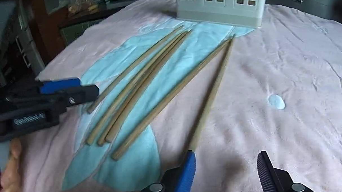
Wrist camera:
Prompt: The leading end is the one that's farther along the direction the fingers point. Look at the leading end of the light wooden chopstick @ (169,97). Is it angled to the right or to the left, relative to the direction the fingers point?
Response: right

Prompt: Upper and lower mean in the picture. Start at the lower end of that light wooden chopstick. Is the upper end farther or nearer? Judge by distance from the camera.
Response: farther

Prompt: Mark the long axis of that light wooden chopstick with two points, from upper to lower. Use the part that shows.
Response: (230,39) and (114,160)

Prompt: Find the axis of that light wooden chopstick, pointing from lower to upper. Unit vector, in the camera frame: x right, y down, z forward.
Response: [0.62, -0.63, 0.48]

